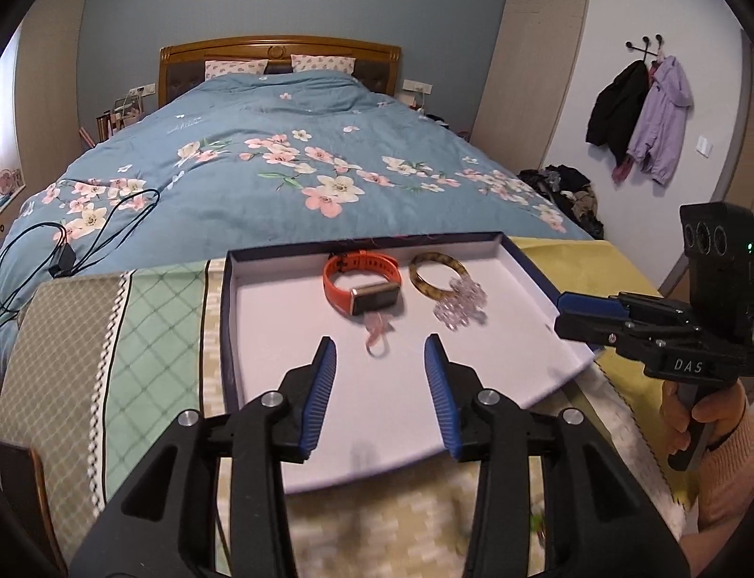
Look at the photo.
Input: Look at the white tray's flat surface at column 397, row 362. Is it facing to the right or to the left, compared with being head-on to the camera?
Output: Right
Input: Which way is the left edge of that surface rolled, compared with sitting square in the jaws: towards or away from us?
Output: Towards
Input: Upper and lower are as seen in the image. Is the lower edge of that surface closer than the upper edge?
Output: Yes
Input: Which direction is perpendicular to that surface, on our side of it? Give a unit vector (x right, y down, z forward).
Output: (0.17, -0.70, -0.69)
